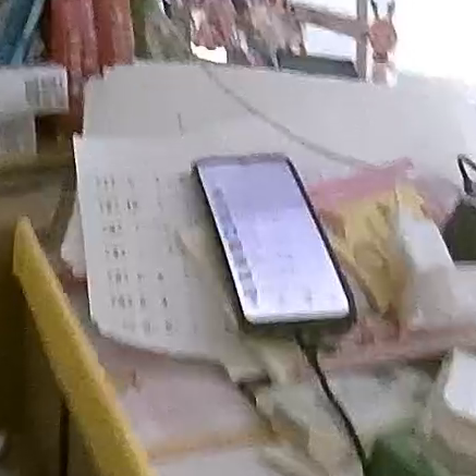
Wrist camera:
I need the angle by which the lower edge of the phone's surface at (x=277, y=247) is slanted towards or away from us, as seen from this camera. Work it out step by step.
Normal (right, down, forward): (0.07, -0.75, -0.66)
Result: 48 deg towards.

